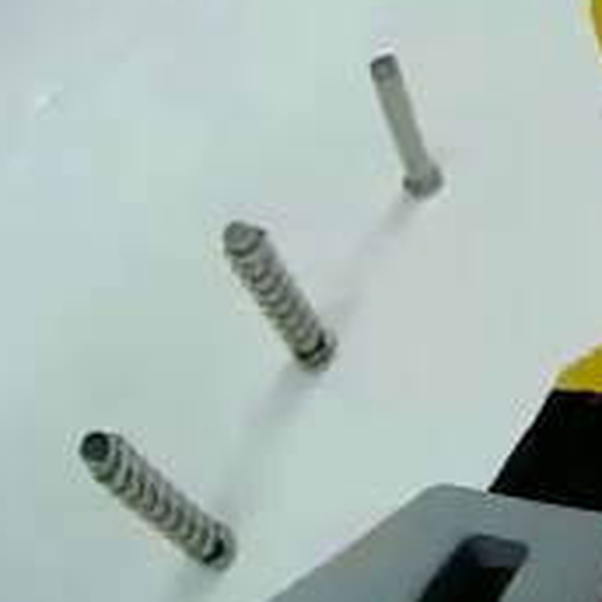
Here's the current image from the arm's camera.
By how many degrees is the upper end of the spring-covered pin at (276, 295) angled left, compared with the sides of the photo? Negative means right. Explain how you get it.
Ends: upper (232, 224); lower (324, 362)
Result: 34
